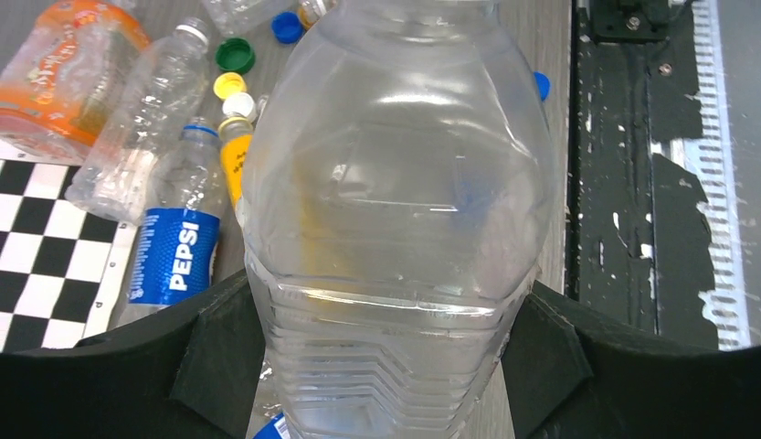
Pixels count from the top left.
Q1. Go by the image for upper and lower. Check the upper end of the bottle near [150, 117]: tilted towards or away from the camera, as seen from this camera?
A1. away from the camera

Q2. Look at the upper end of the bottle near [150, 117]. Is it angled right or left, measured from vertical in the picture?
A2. right

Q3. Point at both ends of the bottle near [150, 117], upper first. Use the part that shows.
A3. [203, 22] and [96, 215]

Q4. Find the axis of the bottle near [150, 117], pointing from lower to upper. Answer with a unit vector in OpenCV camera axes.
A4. (0.27, -0.91, 0.32)

